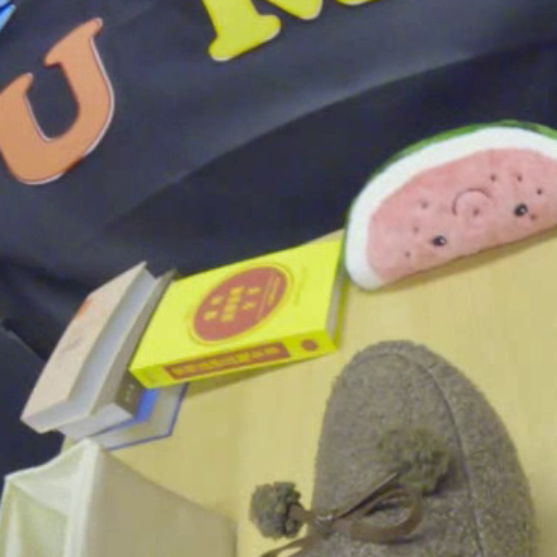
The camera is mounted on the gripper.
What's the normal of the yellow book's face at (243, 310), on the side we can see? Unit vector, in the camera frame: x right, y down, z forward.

(-0.36, -0.75, -0.55)

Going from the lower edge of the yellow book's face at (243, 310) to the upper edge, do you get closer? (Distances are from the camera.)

Nope.

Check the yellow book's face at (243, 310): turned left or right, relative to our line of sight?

Left.

